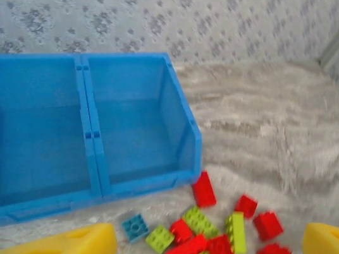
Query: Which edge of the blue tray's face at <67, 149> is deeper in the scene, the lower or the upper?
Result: Upper.
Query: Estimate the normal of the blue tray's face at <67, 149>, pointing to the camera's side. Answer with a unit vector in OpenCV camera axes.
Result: x=0.14, y=-0.60, z=-0.78
